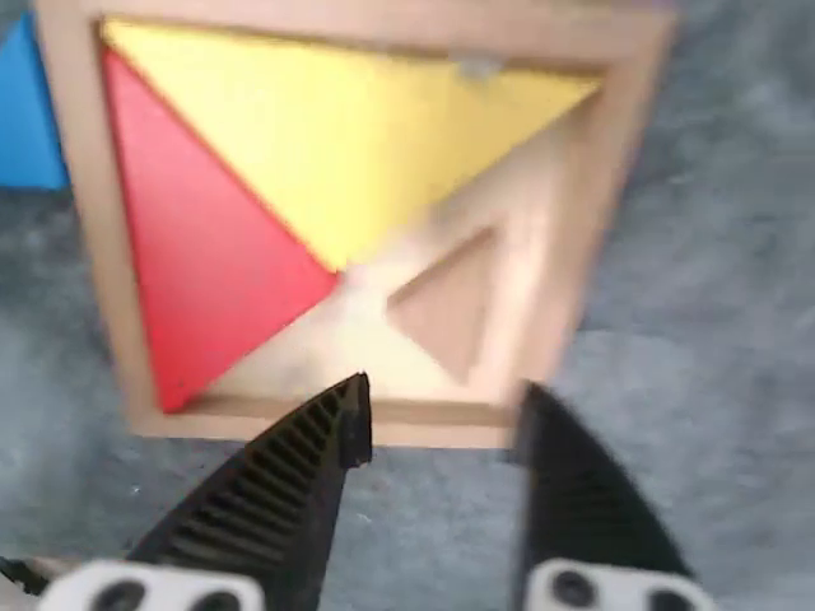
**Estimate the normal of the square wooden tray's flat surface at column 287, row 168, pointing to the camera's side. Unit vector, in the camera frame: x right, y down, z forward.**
x=0.01, y=0.54, z=-0.84

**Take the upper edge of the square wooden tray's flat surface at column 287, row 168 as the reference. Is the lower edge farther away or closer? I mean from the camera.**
farther away

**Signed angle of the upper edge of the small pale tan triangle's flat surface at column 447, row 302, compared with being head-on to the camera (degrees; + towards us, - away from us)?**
28

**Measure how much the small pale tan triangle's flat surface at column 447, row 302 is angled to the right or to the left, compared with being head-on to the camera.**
0 degrees

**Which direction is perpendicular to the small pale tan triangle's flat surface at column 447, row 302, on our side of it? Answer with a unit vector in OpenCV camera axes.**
x=-0.07, y=0.48, z=-0.87

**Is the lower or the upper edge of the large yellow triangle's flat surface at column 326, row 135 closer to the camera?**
upper

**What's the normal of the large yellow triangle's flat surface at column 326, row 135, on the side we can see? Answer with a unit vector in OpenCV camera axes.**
x=0.01, y=0.53, z=-0.85

